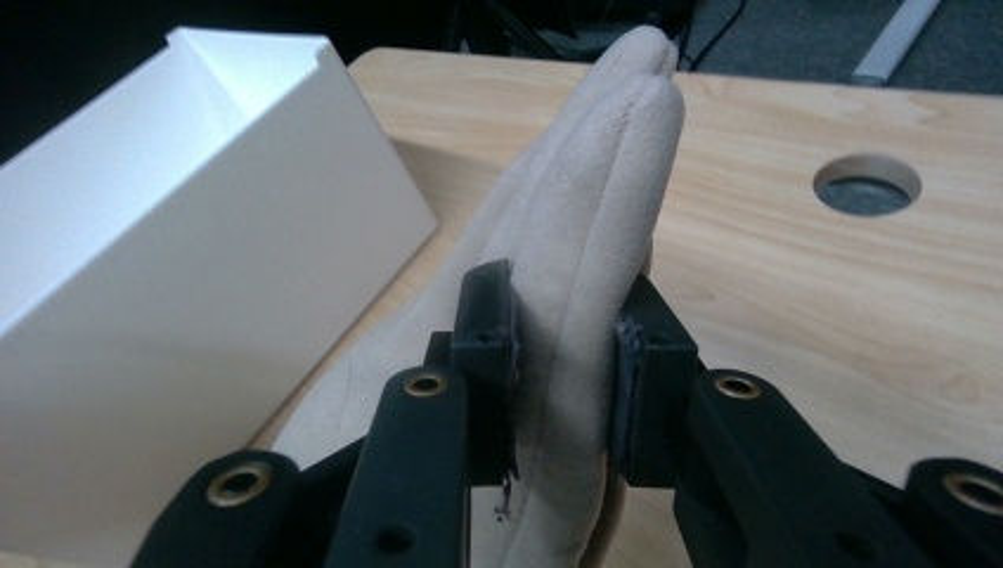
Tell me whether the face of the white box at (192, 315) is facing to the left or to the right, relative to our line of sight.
Right.
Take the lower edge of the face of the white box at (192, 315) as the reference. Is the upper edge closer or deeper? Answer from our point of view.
Closer.
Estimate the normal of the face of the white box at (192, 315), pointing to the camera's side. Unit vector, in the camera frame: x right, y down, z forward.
(0.75, 0.33, -0.57)
